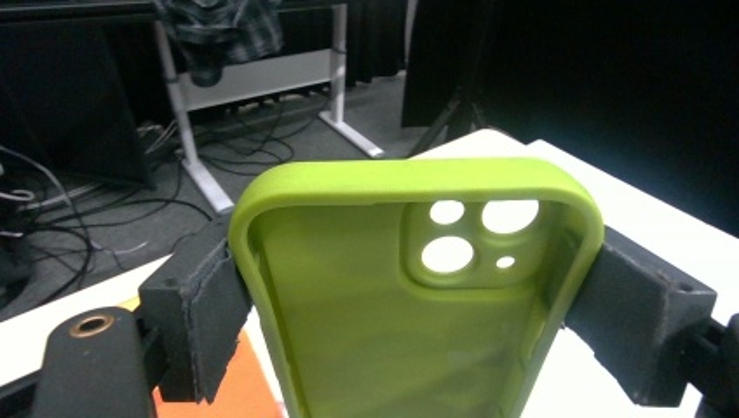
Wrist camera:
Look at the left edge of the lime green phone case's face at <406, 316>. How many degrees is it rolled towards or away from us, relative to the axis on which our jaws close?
Towards by 1°
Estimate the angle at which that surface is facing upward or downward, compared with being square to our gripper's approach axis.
Down by 12°
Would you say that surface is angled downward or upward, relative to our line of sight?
Down
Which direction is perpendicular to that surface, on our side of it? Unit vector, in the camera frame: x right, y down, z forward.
[0.02, 0.49, -0.87]
